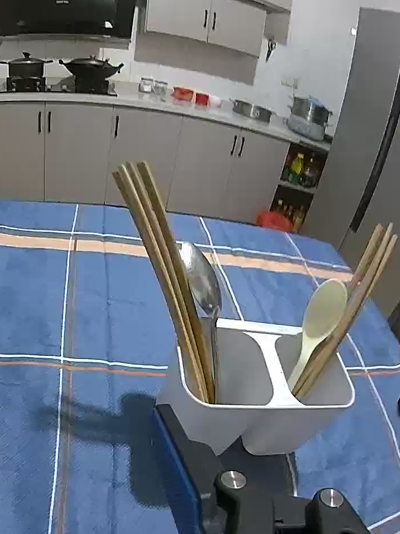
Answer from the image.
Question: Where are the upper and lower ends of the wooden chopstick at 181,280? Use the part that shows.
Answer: 137,161 and 214,401

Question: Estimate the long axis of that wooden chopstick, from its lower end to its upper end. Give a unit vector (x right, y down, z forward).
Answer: (-0.28, -0.92, -0.26)

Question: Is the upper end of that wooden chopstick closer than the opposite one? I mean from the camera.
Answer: yep

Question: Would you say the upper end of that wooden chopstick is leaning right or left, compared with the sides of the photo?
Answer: left

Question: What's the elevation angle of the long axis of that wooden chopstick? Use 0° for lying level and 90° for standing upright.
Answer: 52°

